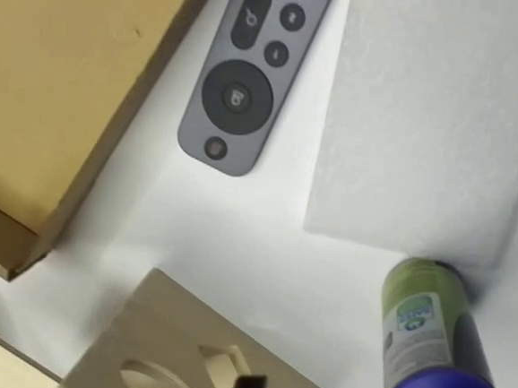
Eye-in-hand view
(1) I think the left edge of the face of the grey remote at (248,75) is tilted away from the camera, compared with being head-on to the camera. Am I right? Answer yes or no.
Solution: yes
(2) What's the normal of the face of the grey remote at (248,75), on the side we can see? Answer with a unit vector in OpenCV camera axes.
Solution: [-0.14, 0.28, -0.95]
